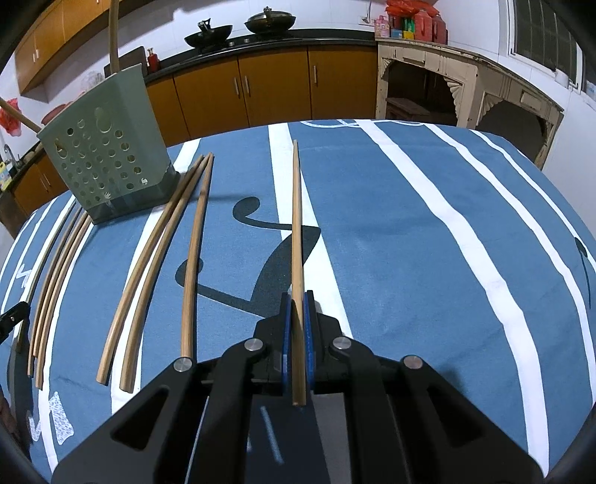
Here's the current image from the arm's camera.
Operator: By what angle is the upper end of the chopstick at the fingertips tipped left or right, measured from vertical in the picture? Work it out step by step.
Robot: Ends: upper (296, 140); lower (299, 406)
Result: Left by 1°.
